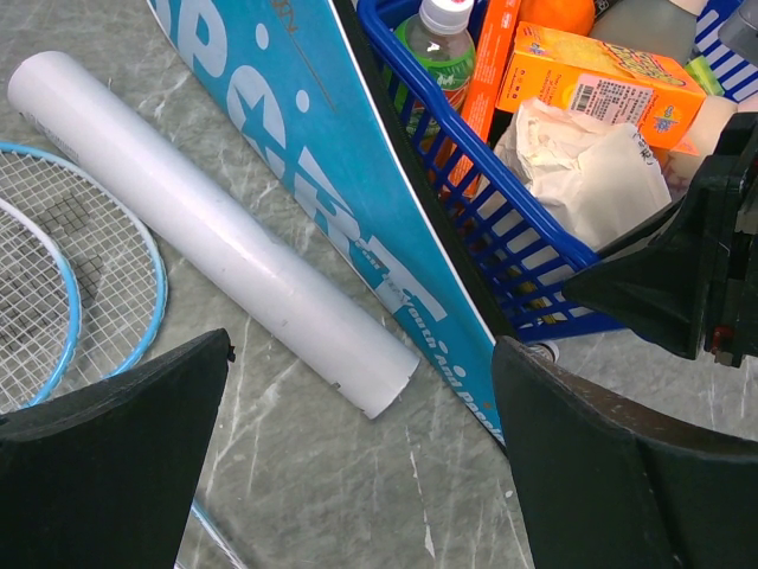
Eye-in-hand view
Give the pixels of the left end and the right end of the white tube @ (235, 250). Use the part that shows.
(21, 64) and (399, 393)
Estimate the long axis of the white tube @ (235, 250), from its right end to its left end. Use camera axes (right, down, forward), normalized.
x=-0.76, y=-0.66, z=0.00
